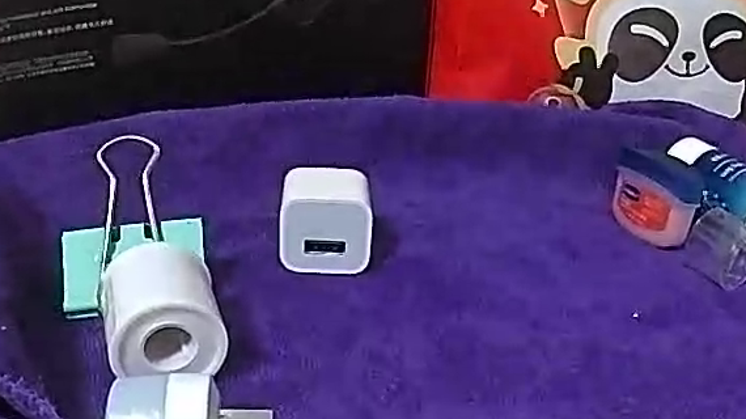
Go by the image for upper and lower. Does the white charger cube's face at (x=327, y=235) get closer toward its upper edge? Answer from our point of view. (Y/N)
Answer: Y
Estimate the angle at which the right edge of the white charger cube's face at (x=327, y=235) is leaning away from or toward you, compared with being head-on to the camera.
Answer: 1° away from me
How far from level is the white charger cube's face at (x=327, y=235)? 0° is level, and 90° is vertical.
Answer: 85°
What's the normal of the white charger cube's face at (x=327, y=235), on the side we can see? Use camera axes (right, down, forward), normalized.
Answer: [0.06, 0.32, -0.95]
